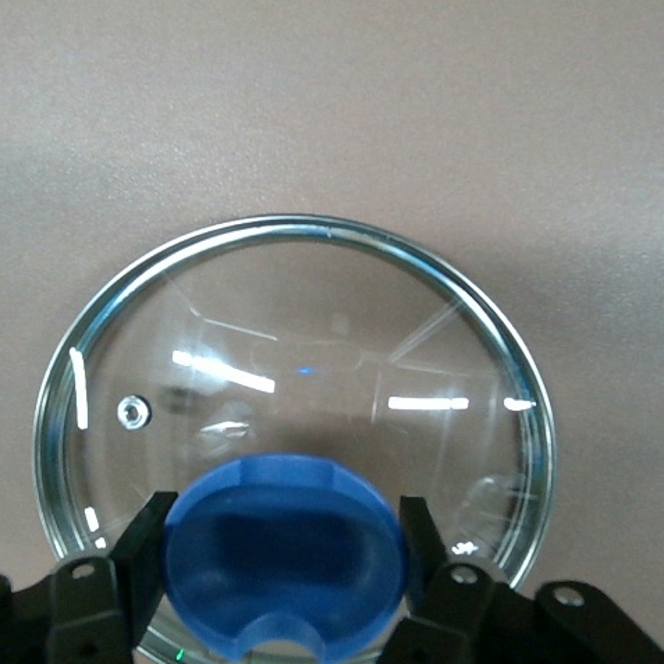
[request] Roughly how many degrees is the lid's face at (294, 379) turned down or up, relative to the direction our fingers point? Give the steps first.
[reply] Normal (right, down, forward): x=-0.03, y=0.16, z=-0.99
Fingers: x=-0.02, y=-0.08, z=1.00
Result: 5° down
